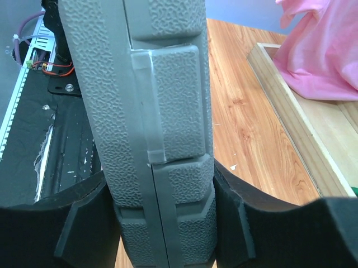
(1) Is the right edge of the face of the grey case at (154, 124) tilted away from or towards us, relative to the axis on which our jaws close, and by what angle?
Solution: away from us by 6 deg
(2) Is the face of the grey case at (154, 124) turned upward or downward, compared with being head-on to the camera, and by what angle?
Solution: downward by 18 deg
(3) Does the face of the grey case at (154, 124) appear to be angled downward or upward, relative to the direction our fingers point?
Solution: upward
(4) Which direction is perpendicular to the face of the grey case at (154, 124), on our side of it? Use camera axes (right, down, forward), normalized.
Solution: x=0.11, y=0.34, z=-0.93
